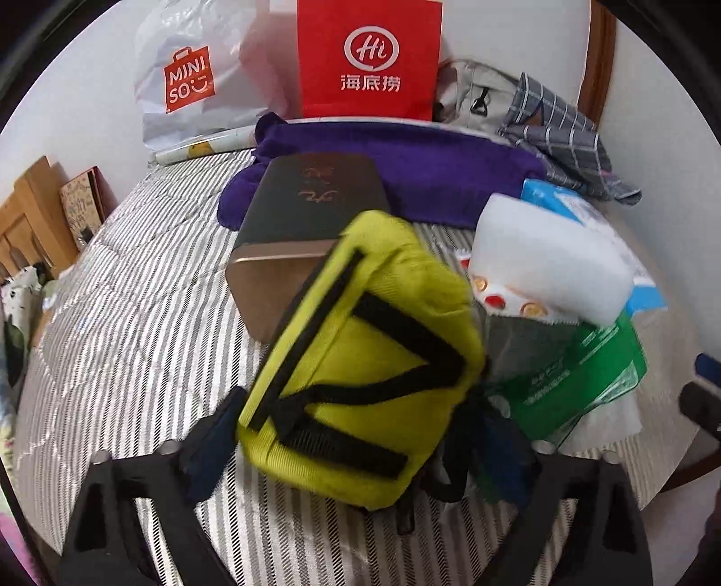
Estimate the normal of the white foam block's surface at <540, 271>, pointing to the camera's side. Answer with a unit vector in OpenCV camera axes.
(-0.51, 0.46, -0.73)

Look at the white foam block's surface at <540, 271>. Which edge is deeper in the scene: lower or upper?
lower

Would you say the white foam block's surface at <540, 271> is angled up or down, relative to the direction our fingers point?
down

